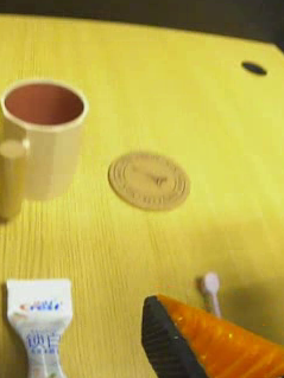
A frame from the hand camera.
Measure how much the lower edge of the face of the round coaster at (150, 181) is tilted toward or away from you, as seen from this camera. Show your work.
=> Normal (right, down, forward): x=0.25, y=-0.62, z=-0.74
Result: toward by 41°
